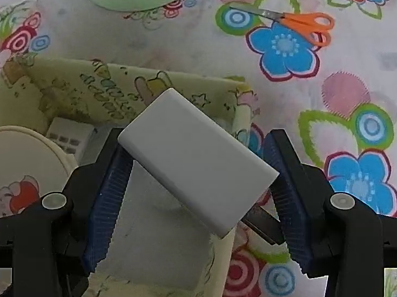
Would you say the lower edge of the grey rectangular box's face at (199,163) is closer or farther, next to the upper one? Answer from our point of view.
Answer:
Closer
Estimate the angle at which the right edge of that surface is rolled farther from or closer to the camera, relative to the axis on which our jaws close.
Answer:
Closer to the camera by 4°
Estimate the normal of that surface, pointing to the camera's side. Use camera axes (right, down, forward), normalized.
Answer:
(-0.06, -0.30, -0.95)
